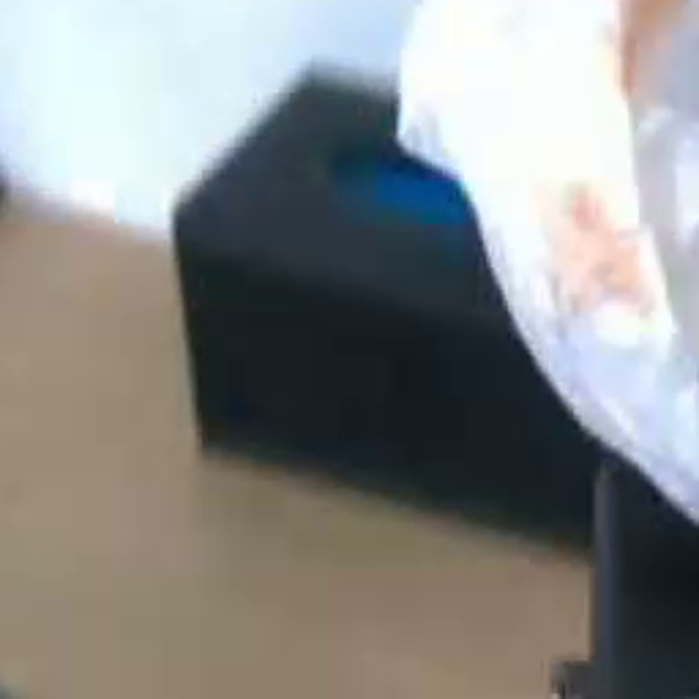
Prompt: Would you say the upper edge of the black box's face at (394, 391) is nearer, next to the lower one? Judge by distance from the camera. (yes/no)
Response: Yes.

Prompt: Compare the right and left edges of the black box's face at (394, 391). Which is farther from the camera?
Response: Left.

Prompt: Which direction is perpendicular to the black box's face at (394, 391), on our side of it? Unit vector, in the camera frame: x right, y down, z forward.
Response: [-0.43, 0.55, -0.72]

